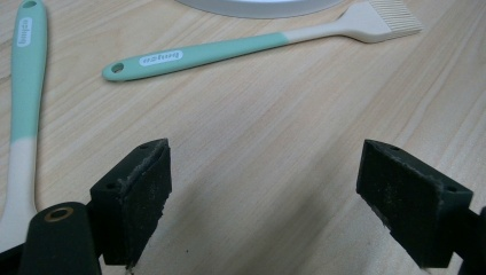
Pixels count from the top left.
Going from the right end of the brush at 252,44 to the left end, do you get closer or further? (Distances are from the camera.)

closer

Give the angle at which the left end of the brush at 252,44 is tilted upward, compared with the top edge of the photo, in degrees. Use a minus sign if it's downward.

-11

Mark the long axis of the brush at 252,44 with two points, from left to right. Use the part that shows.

102,74 and 422,12

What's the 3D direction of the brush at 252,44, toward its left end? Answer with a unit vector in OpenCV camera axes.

[-0.95, 0.25, -0.16]

